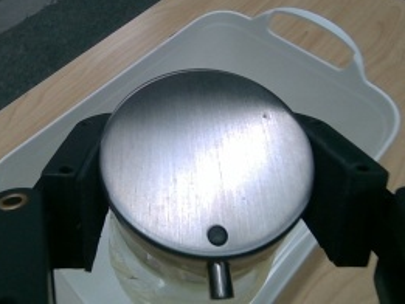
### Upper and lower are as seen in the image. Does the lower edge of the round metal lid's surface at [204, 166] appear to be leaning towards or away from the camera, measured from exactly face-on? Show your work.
Normal (right, down, forward): (0.11, -0.50, -0.86)
Result: Towards

